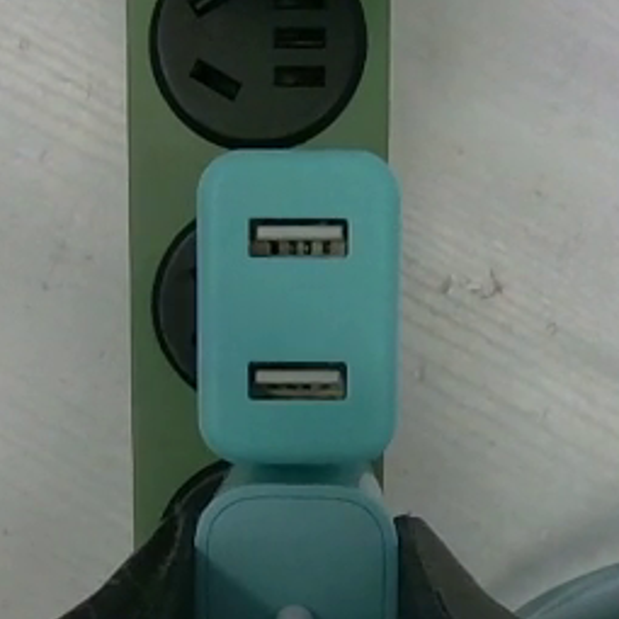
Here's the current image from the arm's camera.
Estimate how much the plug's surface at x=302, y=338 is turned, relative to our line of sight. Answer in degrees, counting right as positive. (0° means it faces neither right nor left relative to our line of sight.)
0
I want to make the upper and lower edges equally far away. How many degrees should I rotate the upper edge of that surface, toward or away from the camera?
turn it away from the camera by 4 degrees
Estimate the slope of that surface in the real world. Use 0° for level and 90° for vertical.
2 degrees
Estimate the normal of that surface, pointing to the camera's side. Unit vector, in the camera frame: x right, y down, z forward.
(0.01, 0.05, -1.00)
